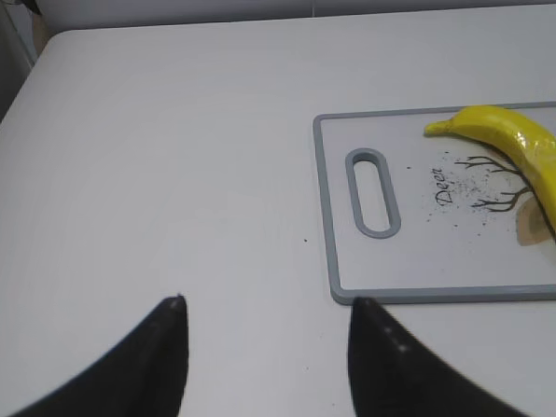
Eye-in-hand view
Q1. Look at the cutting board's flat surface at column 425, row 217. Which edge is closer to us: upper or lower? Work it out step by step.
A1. Normal (right, down, forward): (-0.05, -0.63, -0.78)
Result: the lower edge

